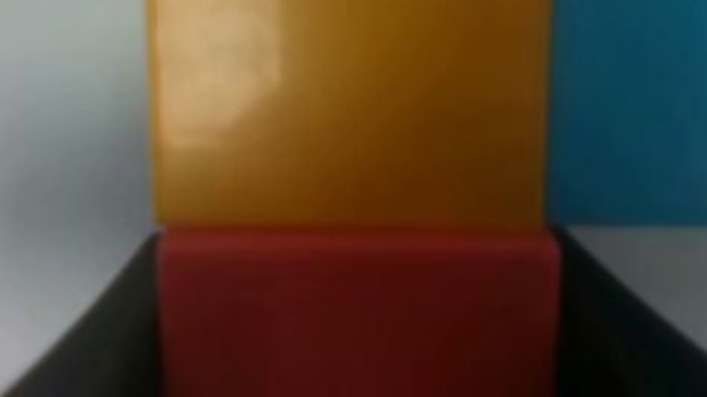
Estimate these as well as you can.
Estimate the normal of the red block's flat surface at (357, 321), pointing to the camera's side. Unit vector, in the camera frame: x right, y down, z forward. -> [0.02, 0.36, -0.93]
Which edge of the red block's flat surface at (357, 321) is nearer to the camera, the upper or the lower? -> the upper edge
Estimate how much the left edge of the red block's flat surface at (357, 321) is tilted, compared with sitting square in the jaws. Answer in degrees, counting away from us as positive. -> 3
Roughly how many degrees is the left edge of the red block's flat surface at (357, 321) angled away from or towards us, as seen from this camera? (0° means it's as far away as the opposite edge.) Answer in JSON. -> {"direction": "towards", "degrees": 2}
